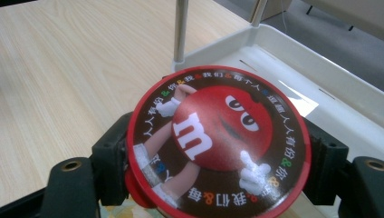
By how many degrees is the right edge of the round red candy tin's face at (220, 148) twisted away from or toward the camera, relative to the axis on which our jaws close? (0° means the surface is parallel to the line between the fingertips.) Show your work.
Normal (right, down, forward): [0.04, -0.54, -0.84]
Line between the fingertips: [1.00, 0.01, 0.01]
Result: away by 1 deg
